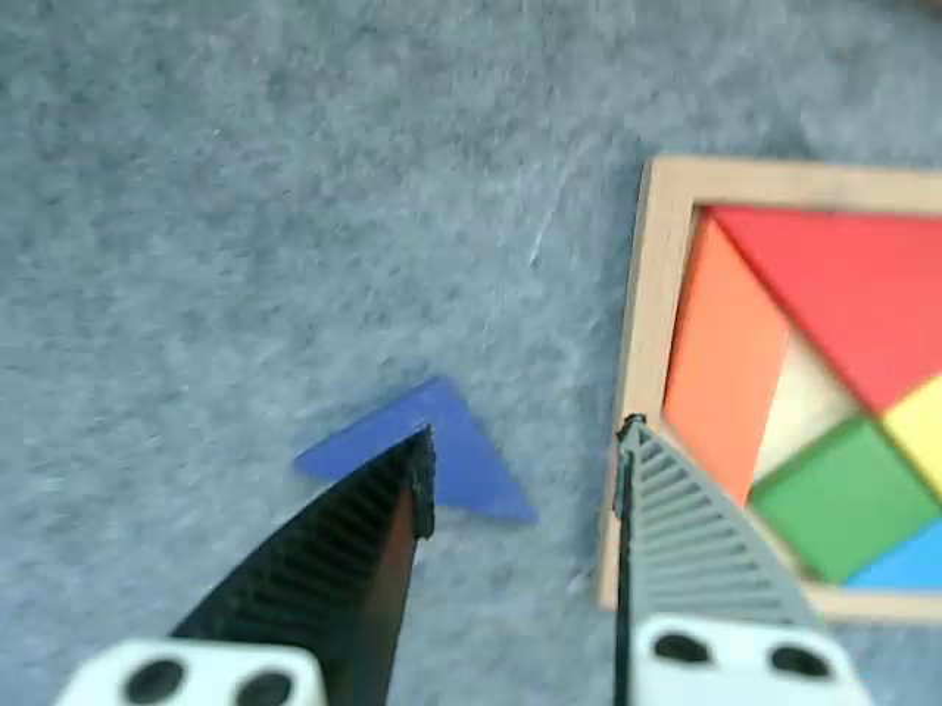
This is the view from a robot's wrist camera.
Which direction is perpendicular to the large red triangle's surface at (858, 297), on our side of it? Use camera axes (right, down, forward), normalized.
[-0.02, 0.28, -0.96]
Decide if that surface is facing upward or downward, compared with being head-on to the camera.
down
